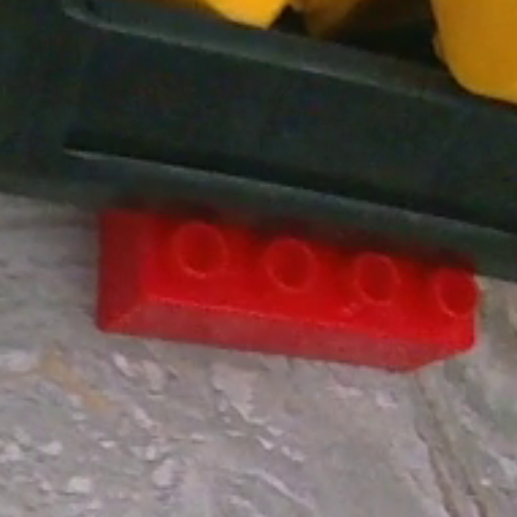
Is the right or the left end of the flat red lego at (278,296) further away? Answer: the right end
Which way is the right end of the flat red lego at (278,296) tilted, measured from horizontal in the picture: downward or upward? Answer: downward
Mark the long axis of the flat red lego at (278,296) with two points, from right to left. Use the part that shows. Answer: (478,329) and (90,266)
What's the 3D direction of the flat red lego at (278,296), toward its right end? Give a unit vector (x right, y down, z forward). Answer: [0.88, 0.17, 0.45]
